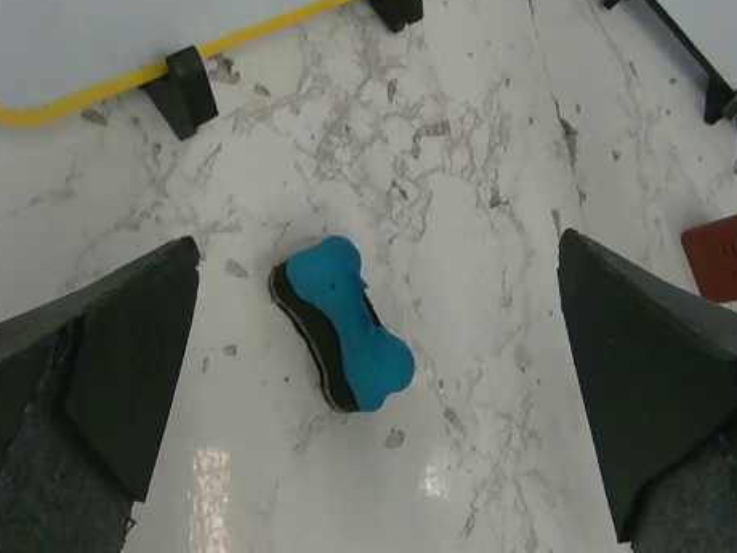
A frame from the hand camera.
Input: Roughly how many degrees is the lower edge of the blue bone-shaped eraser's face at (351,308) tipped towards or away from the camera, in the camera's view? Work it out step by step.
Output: Normal (right, down, forward): (0.49, -0.25, -0.84)
Result: Towards by 13 deg
